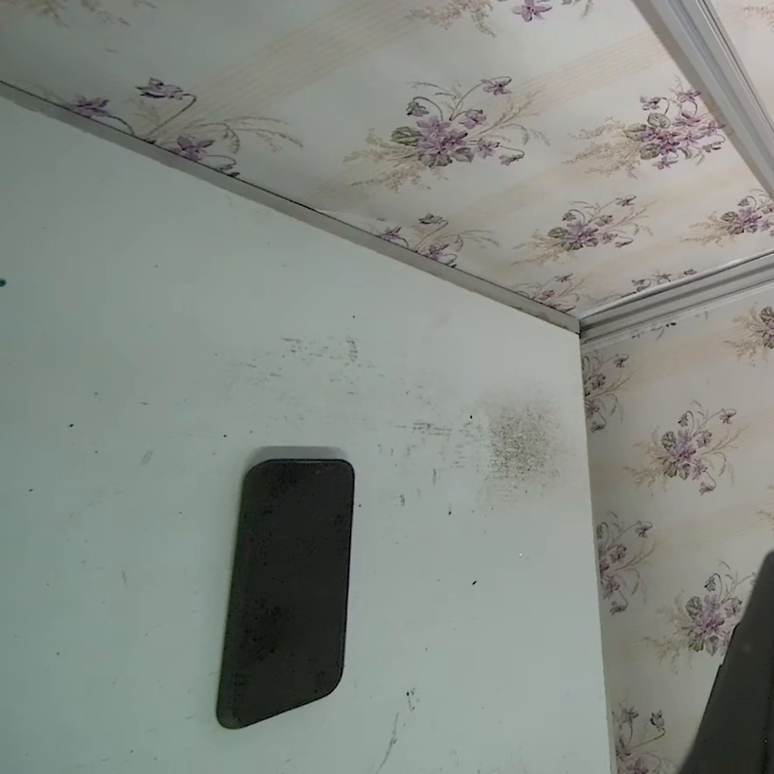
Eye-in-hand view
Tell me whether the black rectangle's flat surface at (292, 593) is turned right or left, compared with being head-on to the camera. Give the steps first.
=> Normal (right, down, forward): [0.65, -0.21, -0.73]
Result: right
